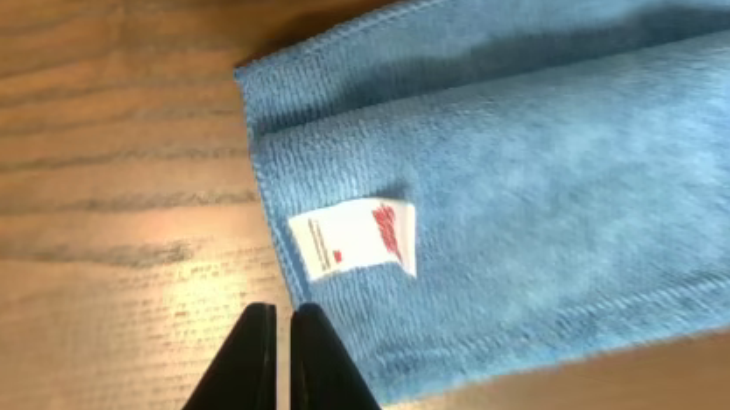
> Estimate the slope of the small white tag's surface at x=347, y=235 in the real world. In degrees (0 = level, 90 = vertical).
7 degrees
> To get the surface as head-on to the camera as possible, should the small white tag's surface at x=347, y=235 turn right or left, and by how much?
turn it 2 degrees left
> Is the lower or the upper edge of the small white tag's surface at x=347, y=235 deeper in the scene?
the lower edge
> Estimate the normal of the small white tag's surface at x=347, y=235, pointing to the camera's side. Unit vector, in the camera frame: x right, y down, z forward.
x=0.06, y=0.44, z=-0.90
